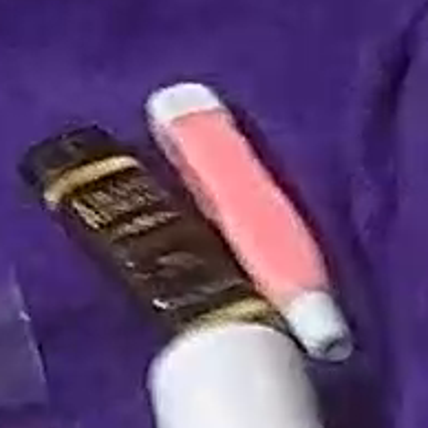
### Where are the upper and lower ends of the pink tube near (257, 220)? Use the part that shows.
(167, 85) and (344, 357)

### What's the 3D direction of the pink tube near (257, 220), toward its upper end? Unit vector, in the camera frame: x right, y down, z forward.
x=-0.37, y=-0.61, z=0.70

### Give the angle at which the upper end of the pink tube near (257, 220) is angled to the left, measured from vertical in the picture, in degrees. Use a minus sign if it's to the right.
33

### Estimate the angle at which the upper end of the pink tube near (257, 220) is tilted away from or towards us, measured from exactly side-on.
44 degrees away from us.

